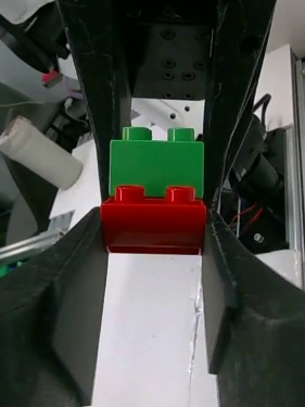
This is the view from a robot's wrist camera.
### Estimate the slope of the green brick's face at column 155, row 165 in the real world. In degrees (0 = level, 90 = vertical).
57 degrees.

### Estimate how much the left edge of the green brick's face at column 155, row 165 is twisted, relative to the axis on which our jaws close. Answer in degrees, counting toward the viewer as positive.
3

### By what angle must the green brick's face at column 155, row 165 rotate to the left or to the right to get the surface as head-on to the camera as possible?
0 degrees.

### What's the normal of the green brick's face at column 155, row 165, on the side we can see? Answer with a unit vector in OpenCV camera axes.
(0.00, 0.08, -1.00)

